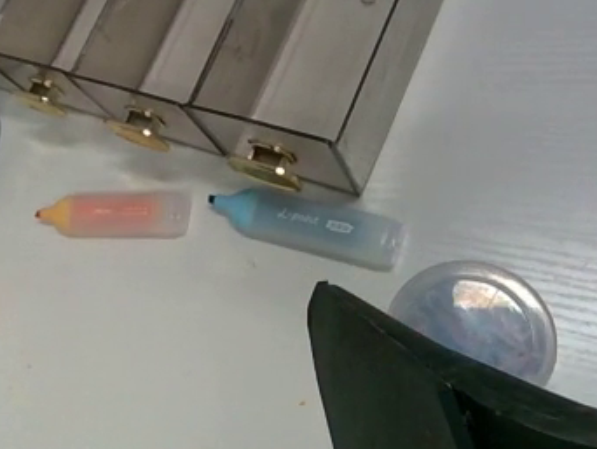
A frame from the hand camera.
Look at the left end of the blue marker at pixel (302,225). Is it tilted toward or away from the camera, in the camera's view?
away from the camera
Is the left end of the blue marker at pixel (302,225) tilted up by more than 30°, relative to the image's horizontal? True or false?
false
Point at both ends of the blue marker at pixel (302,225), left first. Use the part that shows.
(208,203) and (401,248)
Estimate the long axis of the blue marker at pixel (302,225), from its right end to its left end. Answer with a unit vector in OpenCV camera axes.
x=-0.92, y=-0.22, z=0.33
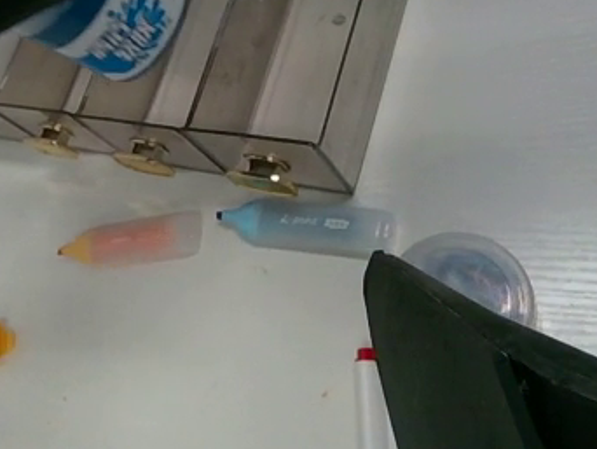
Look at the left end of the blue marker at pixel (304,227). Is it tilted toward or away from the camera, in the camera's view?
away from the camera
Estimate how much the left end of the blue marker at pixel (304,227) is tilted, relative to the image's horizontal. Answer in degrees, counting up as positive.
5
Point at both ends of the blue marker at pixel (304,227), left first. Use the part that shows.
(216,219) and (395,236)
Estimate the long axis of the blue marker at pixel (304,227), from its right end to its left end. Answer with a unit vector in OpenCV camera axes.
x=-0.92, y=-0.08, z=0.38
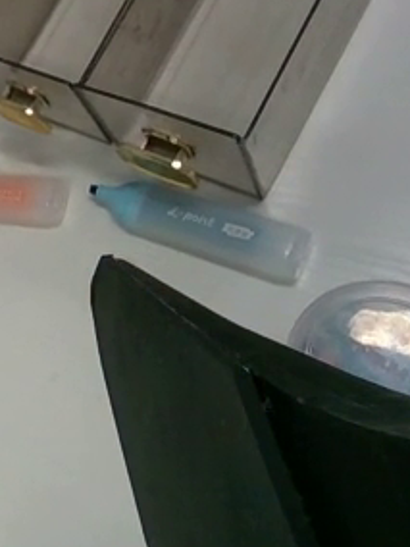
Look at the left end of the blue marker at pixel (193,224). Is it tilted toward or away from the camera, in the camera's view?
away from the camera
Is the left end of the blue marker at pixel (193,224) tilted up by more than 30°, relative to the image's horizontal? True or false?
false
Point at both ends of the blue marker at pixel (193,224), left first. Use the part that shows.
(90,190) and (306,262)
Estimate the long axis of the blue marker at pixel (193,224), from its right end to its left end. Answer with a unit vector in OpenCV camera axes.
x=-0.90, y=-0.34, z=0.27
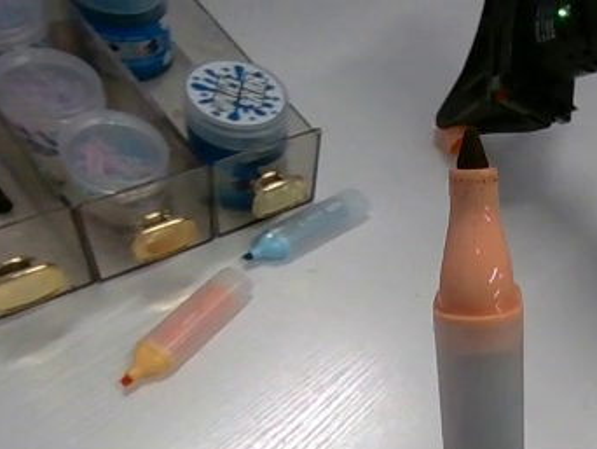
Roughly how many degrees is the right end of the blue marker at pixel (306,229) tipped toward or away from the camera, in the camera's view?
away from the camera by 30°
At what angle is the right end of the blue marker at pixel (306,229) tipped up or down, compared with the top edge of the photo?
up by 27°
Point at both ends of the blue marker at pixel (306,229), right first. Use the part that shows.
(366,199) and (245,261)
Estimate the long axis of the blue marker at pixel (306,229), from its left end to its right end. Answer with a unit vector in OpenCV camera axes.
x=0.77, y=-0.41, z=0.50
